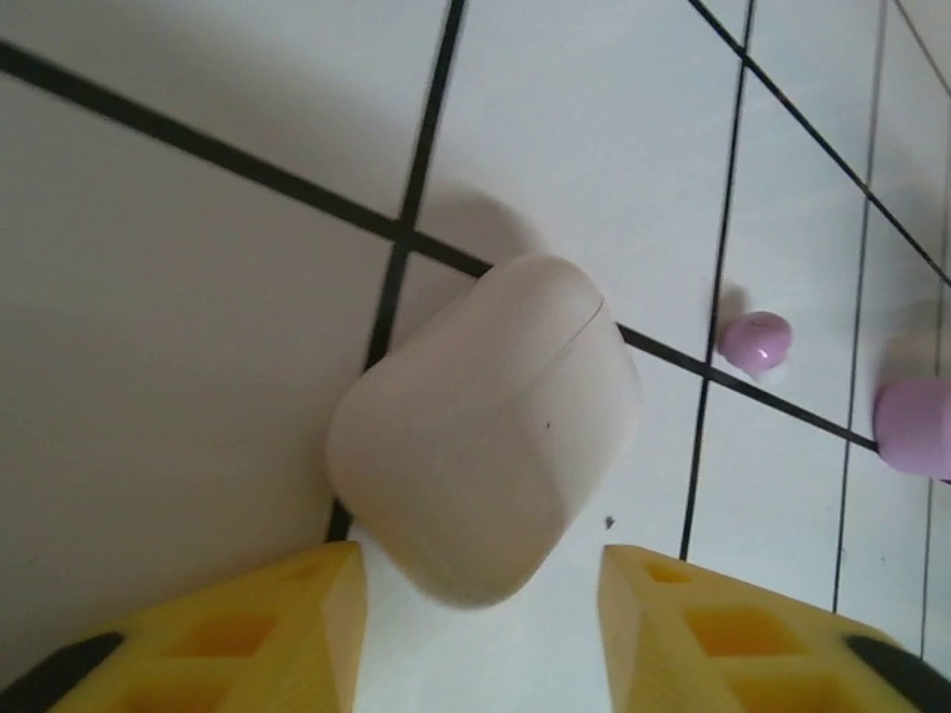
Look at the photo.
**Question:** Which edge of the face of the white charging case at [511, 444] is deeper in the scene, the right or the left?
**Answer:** right

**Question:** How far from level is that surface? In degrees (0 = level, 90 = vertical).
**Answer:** 2°

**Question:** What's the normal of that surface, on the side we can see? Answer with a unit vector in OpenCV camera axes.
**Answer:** [0.61, -0.05, -0.79]

